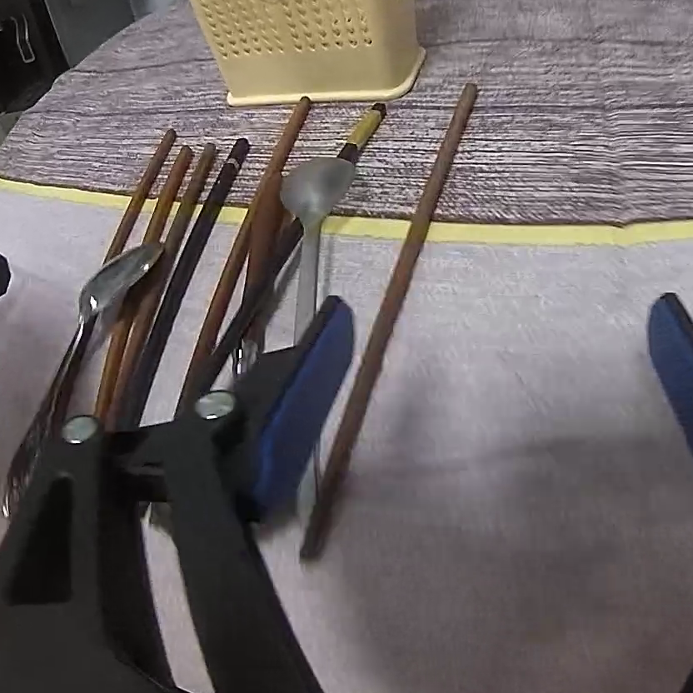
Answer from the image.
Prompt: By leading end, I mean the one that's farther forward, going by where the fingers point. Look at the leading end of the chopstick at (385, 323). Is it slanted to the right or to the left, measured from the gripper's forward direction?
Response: to the right

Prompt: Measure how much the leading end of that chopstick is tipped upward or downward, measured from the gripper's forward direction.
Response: 28° upward

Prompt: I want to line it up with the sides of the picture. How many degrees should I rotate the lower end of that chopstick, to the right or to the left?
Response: turn it 19° to the right

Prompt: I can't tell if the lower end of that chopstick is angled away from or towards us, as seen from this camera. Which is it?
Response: towards us

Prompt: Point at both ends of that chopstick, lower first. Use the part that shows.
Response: (308, 560) and (473, 83)

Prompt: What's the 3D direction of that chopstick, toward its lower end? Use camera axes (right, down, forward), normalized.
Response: [-0.34, 0.86, -0.38]

